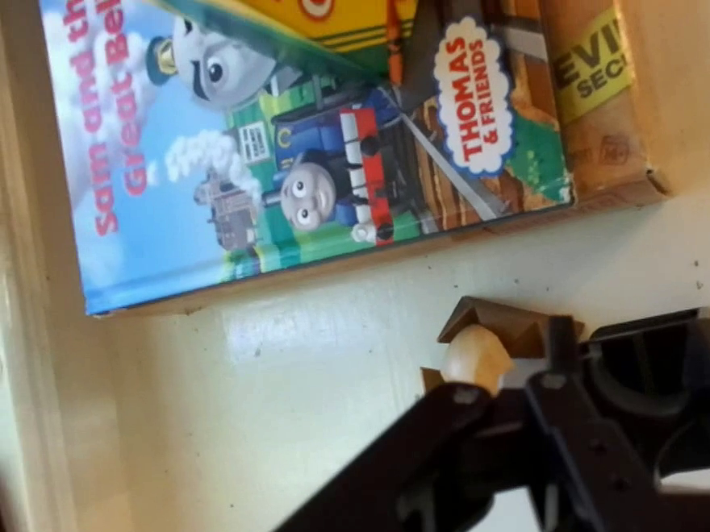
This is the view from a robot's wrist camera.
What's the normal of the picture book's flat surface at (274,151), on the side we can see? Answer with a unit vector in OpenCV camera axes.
x=-0.59, y=0.00, z=-0.81
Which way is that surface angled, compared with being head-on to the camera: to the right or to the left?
Left.
